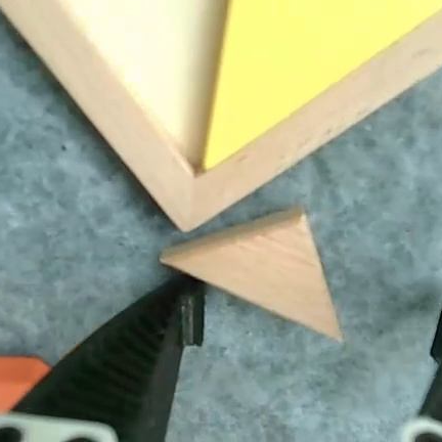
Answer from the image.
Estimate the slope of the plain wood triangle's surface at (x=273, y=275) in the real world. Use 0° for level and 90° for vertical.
3°
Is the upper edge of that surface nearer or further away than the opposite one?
nearer
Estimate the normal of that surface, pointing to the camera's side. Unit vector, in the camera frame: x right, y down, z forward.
(0.01, 0.44, -0.90)
